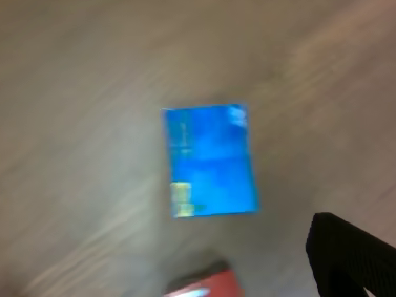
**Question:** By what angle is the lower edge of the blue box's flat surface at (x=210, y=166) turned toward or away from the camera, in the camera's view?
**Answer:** 1 degree toward the camera

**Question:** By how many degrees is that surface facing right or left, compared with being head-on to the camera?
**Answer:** 6 degrees right

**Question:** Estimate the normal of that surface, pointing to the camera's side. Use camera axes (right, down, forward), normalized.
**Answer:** [0.07, -0.07, -1.00]

